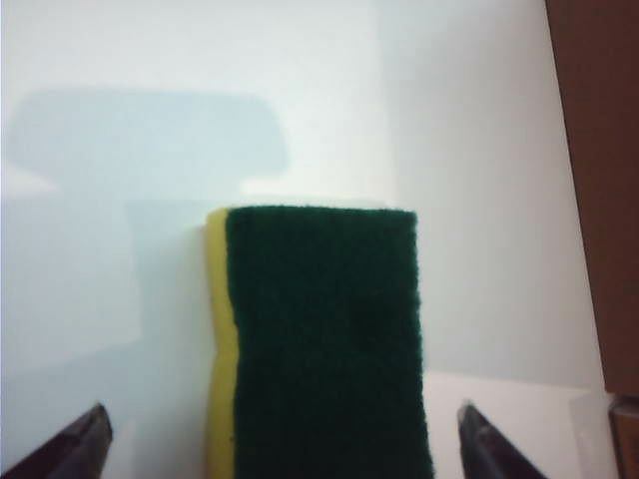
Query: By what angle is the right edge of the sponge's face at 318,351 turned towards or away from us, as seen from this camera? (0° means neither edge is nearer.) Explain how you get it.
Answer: Normal (right, down, forward): [0.48, -0.10, -0.87]
Result: 29° away
